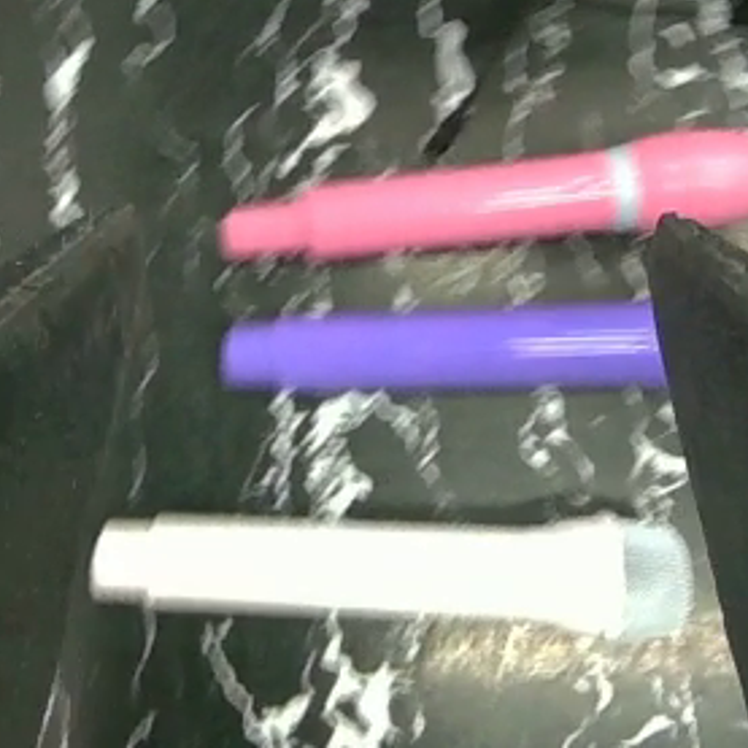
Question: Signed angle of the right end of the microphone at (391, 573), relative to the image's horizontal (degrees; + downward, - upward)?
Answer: 3

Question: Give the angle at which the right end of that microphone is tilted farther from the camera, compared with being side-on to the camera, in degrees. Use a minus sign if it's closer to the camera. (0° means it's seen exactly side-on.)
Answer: -4

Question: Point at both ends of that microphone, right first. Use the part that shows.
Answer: (691, 585) and (91, 558)

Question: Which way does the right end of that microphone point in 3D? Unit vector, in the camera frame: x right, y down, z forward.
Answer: x=1.00, y=0.04, z=-0.09

